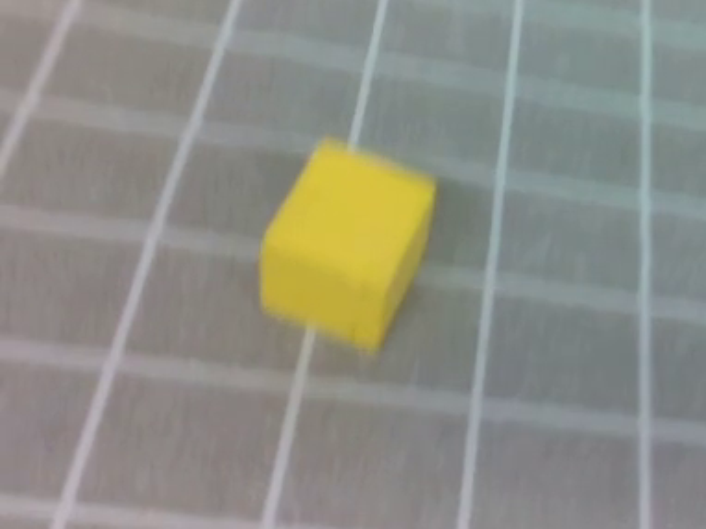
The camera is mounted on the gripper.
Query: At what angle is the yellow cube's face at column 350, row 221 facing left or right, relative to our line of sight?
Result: right by 4°
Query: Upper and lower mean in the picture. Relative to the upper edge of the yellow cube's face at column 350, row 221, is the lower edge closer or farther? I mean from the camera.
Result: closer
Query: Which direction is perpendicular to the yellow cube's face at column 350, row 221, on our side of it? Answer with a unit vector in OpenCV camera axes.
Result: [0.05, -0.50, -0.86]
